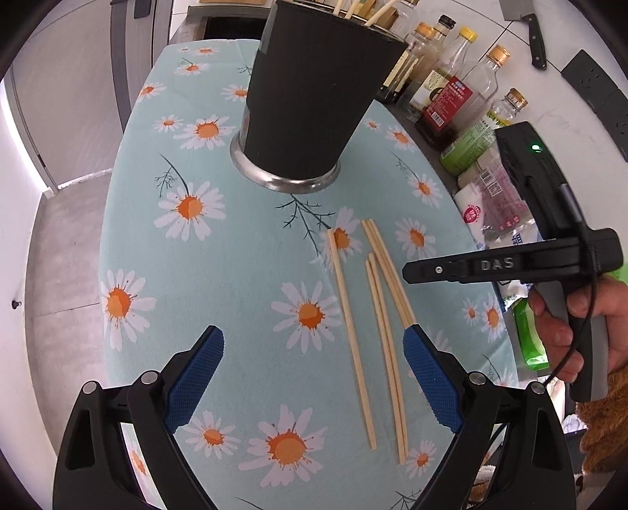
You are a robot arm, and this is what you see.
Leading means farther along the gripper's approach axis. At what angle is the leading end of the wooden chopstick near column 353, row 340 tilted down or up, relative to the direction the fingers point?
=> up by 55 deg
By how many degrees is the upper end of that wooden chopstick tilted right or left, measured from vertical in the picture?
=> left by 11 deg
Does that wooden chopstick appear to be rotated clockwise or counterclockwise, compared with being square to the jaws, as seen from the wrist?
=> counterclockwise
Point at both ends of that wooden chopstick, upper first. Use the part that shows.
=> column 329, row 229 and column 373, row 449
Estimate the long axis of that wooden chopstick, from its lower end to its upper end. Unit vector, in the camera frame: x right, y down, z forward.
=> [-0.18, -0.92, 0.36]
